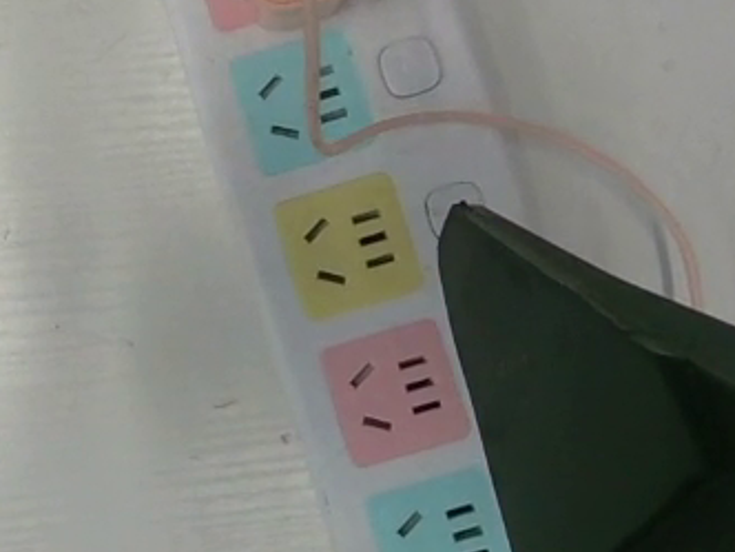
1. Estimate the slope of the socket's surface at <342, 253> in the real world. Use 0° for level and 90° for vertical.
1°
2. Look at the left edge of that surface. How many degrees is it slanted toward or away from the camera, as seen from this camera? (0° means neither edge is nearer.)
toward by 5°
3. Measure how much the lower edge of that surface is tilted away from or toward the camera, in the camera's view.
away by 6°
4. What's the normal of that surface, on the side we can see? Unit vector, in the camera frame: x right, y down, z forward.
[0.12, 0.12, -0.99]
